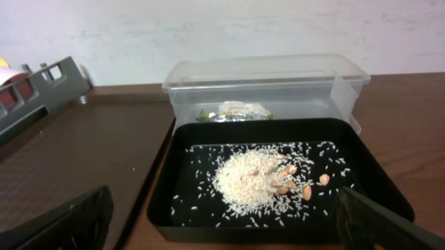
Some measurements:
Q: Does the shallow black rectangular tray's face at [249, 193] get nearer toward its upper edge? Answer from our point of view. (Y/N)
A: N
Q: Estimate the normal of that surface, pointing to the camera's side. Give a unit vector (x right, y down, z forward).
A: [-0.08, -0.82, -0.57]
